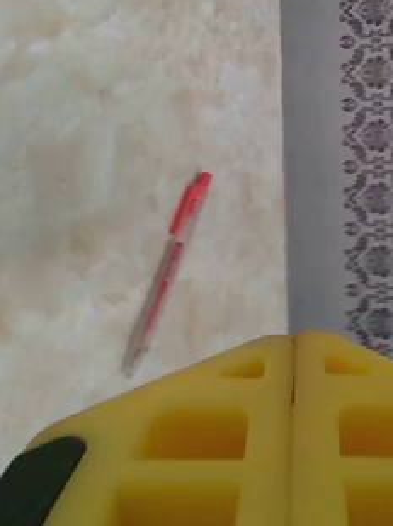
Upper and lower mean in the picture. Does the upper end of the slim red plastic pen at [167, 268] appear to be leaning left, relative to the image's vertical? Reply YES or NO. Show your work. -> Ends: upper [204, 170]; lower [127, 373]
Result: NO
